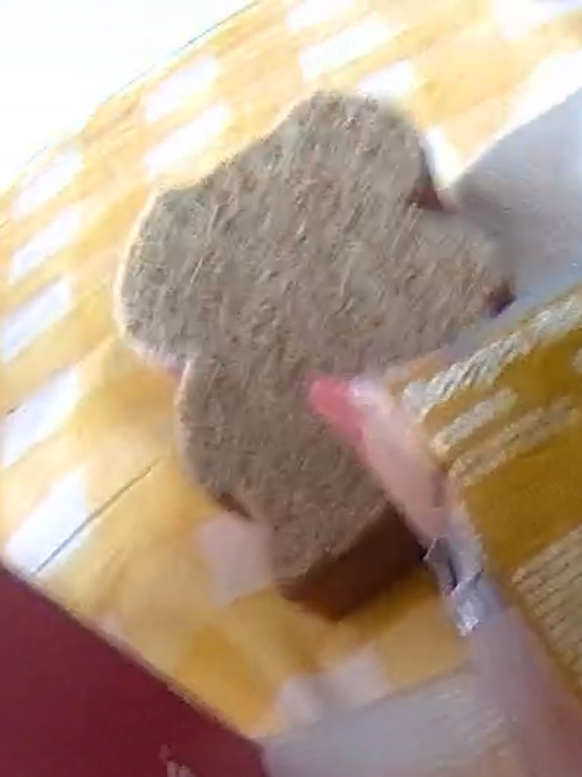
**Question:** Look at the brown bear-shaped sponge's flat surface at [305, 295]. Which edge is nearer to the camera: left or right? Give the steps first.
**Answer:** Normal (right, down, forward): x=-0.43, y=-0.43, z=-0.80
Result: The right edge.

